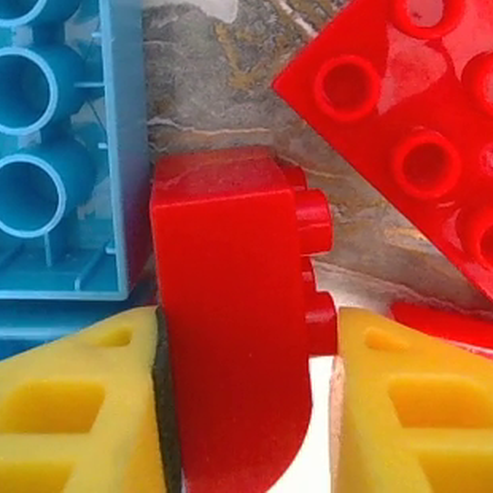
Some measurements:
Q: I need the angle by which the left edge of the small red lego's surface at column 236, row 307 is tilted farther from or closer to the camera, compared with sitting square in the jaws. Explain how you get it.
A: Normal (right, down, forward): [-0.05, 0.28, -0.96]
Line between the fingertips: [1.00, 0.00, -0.01]
Result: 2° farther from the camera
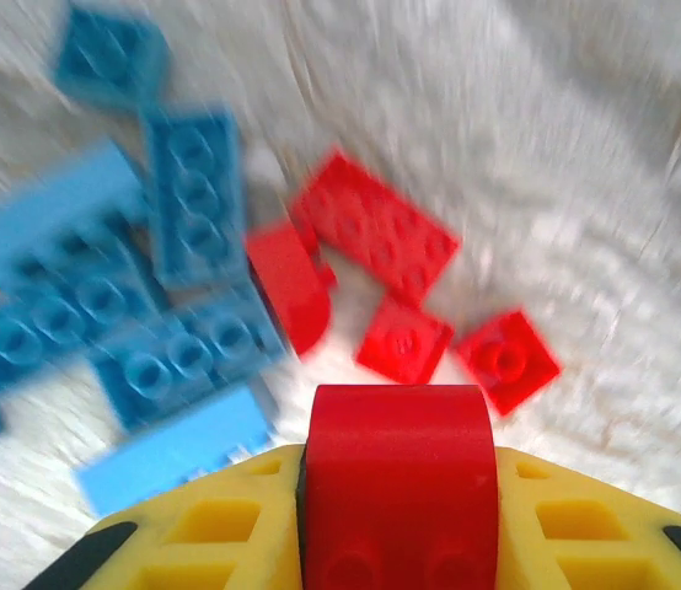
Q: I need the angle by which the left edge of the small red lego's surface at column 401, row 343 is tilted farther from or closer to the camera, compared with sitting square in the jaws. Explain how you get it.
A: Normal (right, down, forward): [0.11, -0.05, -0.99]
Line between the fingertips: [0.99, 0.00, -0.12]
Result: 13° closer to the camera
